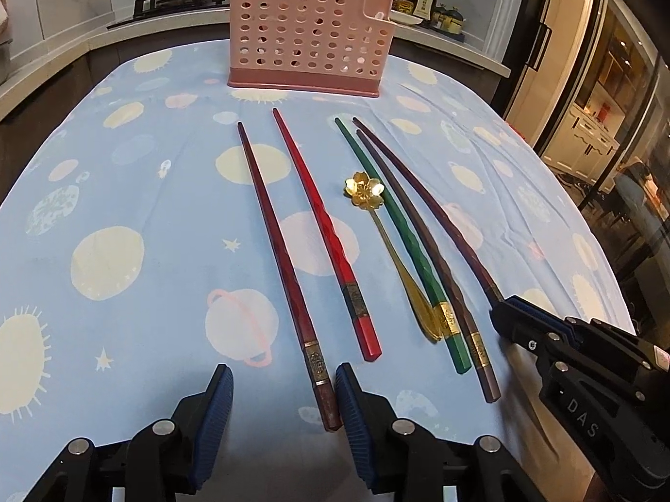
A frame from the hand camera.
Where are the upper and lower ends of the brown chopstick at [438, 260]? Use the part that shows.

[357, 130] and [494, 401]

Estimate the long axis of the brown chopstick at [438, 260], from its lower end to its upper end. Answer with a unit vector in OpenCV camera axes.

x=-0.28, y=-0.78, z=0.55

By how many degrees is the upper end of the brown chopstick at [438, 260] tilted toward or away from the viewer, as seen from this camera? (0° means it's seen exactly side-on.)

away by 32 degrees

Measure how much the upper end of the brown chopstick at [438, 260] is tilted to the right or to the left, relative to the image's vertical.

left by 27 degrees

